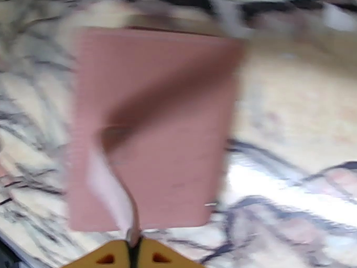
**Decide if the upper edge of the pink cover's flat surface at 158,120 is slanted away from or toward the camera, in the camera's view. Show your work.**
Normal (right, down, forward): [0.36, 0.38, -0.85]
Result: Toward the camera.

